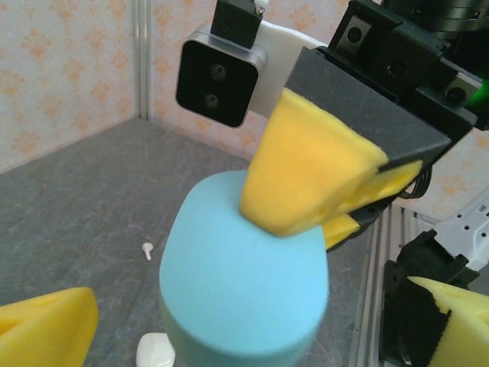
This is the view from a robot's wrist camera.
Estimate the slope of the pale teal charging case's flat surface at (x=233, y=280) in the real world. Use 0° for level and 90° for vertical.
8 deg
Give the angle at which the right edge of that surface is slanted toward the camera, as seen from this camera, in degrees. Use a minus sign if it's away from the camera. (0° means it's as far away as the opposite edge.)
-6
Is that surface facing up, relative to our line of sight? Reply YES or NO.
YES
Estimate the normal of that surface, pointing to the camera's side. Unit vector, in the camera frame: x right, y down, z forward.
x=0.12, y=-0.73, z=-0.67
